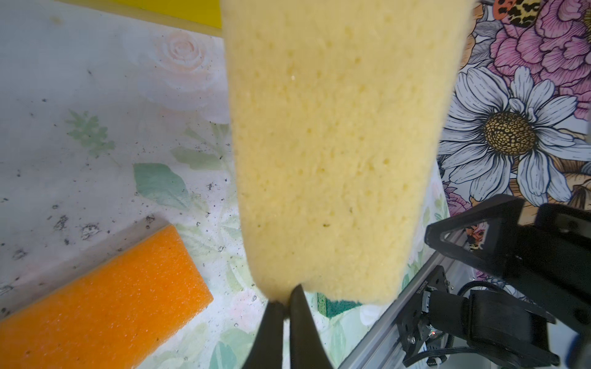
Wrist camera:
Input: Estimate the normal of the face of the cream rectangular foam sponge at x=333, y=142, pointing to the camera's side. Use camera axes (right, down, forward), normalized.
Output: x=-0.01, y=0.44, z=-0.90
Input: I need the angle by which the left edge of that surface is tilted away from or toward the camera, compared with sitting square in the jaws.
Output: 3 degrees away from the camera.
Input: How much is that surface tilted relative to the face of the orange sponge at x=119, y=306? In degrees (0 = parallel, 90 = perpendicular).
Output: 49 degrees.
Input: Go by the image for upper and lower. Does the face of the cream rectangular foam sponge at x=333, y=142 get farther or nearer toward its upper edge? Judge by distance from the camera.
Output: Nearer.
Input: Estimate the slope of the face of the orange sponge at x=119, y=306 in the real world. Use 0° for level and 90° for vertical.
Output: 0 degrees.
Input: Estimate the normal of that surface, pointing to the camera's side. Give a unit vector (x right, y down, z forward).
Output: x=0.60, y=-0.12, z=-0.79
